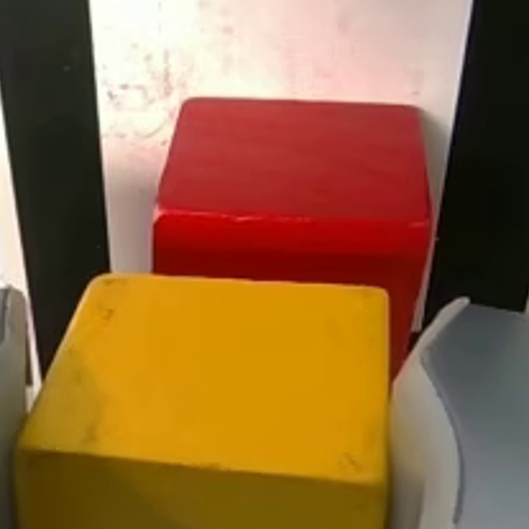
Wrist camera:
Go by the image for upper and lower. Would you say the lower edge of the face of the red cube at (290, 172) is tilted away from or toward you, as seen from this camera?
toward
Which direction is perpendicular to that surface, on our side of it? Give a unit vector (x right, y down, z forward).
[0.06, -0.83, -0.55]
